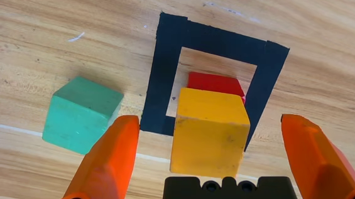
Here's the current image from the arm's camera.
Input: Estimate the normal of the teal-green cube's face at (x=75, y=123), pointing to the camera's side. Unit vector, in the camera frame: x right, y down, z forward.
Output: x=-0.05, y=0.39, z=-0.92
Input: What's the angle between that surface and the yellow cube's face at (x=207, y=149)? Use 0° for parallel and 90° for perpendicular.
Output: 1 degree
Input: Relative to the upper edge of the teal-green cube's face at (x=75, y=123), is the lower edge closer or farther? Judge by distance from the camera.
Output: Farther
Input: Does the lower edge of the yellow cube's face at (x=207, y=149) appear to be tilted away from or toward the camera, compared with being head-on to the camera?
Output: Away
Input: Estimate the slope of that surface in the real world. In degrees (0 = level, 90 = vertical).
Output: 2 degrees
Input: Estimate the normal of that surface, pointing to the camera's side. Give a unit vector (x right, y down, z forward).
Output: x=-0.08, y=0.38, z=-0.92
